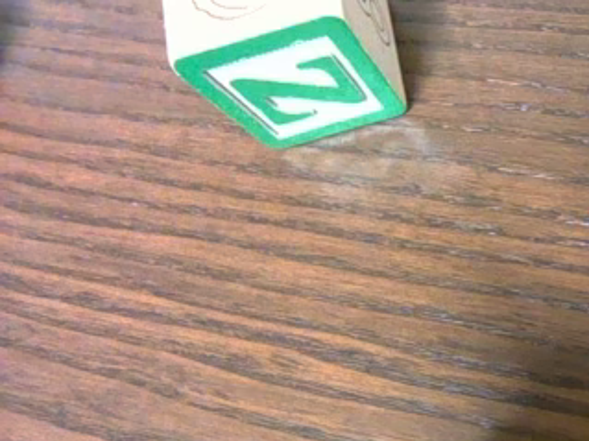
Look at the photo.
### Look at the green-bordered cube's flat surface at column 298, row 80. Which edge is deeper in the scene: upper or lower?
lower

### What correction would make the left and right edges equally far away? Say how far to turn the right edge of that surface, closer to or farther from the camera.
turn it closer to the camera by 6 degrees

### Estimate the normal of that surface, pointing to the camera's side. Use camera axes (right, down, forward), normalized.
x=0.09, y=0.91, z=-0.41

